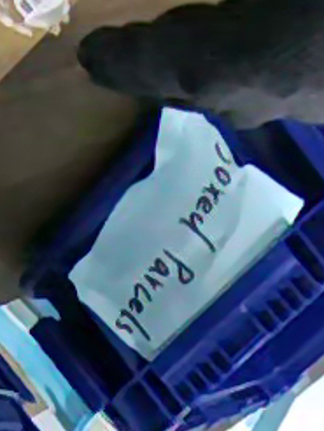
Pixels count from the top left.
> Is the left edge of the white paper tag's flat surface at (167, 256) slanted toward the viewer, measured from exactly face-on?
no
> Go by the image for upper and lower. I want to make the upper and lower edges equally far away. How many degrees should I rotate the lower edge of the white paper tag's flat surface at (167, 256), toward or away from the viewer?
turn it toward the viewer by 10 degrees
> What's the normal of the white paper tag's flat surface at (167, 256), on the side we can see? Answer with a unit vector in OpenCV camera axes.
(-0.35, 0.14, -0.93)
